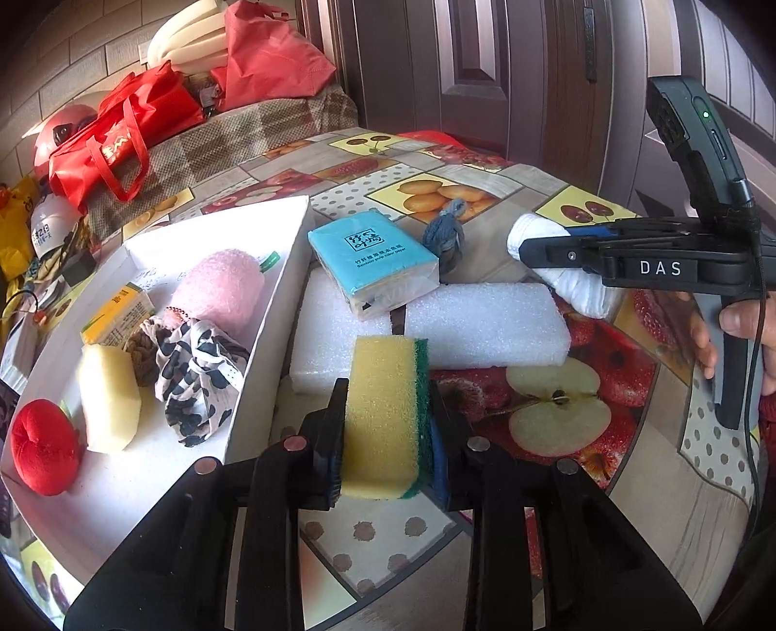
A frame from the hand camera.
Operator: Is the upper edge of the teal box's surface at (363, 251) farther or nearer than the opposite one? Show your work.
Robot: Normal (right, down, forward): [-0.10, -0.67, -0.73]
Result: Farther.
